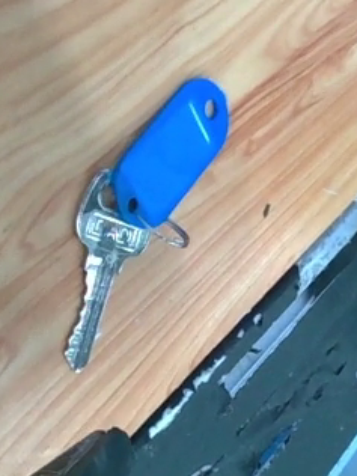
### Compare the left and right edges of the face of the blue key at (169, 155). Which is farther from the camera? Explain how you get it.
Normal (right, down, forward): (0.70, 0.11, -0.70)
Result: right

